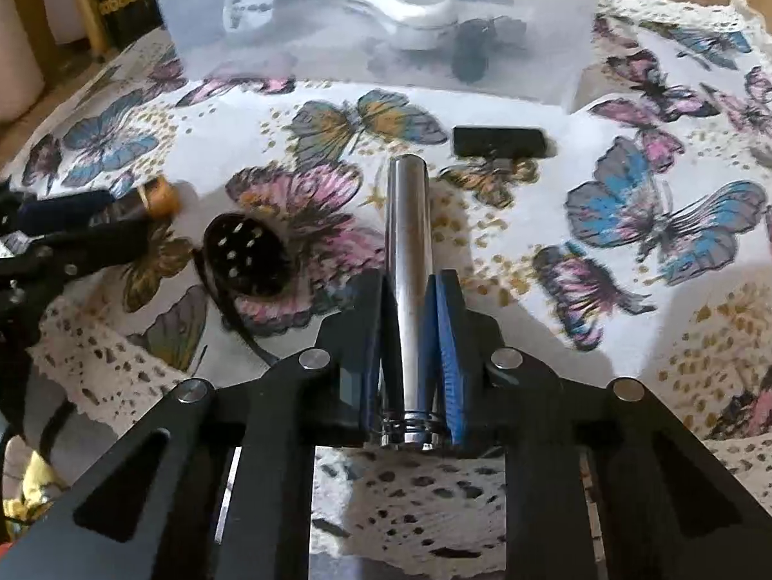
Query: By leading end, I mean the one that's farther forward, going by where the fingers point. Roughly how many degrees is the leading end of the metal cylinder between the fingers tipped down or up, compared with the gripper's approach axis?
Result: up by 30°
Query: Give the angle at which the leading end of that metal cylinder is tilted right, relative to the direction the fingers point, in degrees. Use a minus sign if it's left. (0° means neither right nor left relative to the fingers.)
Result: -1
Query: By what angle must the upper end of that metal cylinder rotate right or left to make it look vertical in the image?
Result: turn it right by 1°
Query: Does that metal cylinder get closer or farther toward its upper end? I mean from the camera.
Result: farther
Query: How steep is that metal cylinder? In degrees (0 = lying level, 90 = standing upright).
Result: 2°
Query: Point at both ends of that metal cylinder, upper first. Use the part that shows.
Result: column 407, row 154 and column 414, row 449
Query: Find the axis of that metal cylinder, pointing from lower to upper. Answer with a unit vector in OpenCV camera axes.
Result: x=0.02, y=-0.86, z=0.50
